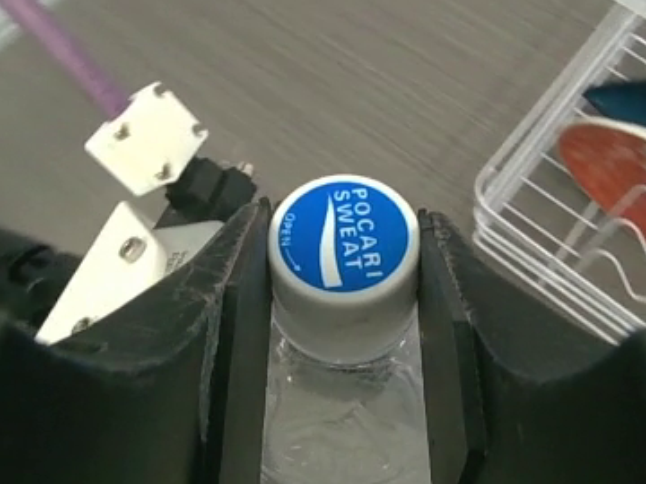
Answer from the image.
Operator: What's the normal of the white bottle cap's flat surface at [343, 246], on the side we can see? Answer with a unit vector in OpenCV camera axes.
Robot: [0.00, -0.50, -0.87]
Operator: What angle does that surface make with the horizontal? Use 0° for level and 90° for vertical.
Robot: 10°
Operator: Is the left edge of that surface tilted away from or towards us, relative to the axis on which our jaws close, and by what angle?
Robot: towards by 2°
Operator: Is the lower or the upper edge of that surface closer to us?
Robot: lower
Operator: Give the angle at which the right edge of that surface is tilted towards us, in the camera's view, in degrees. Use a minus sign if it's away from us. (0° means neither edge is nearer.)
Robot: -2
